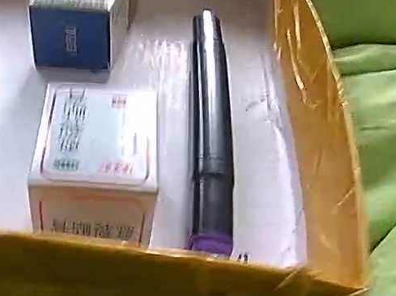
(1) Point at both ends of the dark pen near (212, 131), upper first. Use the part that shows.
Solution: (207, 10) and (211, 254)
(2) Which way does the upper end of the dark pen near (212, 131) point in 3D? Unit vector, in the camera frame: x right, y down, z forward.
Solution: [0.03, -0.68, 0.73]
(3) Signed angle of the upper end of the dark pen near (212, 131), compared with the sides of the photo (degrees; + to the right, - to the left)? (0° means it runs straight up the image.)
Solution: -1
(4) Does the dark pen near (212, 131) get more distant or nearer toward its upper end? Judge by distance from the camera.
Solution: More distant.
